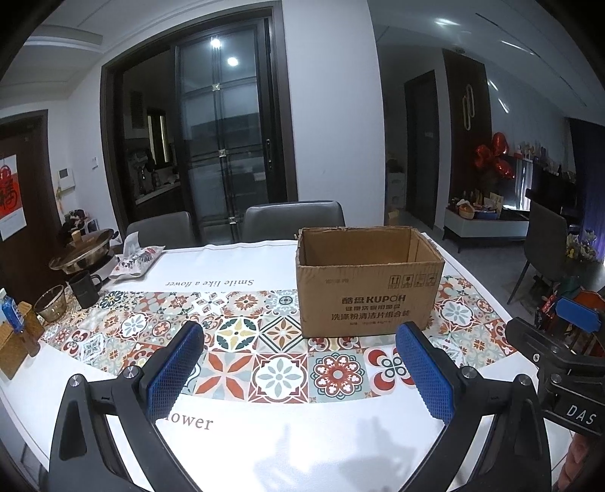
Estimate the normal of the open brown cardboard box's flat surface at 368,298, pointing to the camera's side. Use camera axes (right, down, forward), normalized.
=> x=-0.06, y=0.45, z=-0.89
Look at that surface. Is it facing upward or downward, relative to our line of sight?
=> Down.
